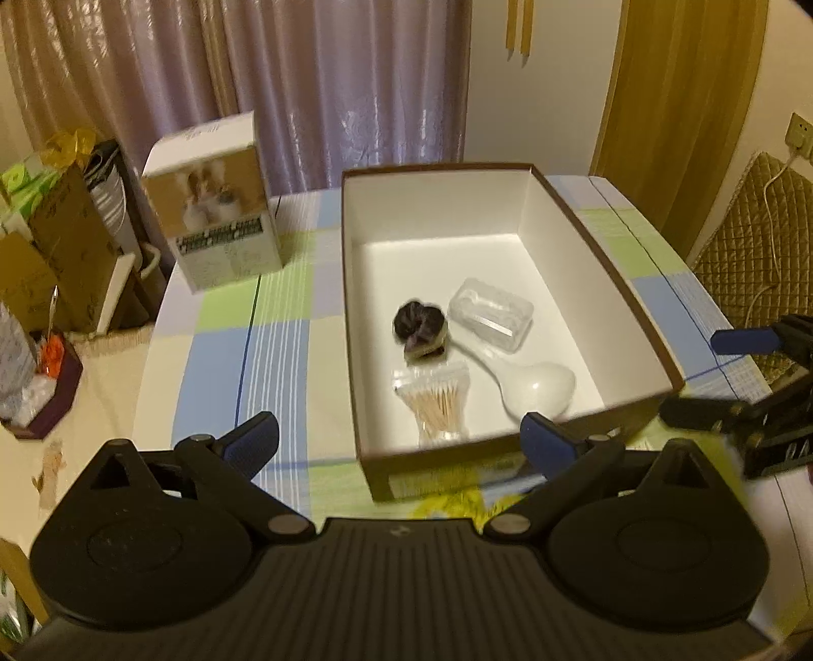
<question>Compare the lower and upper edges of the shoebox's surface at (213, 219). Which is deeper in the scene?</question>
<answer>The lower edge</answer>
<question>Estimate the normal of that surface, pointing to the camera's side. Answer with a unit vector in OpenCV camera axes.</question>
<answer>x=0.35, y=0.73, z=-0.58</answer>
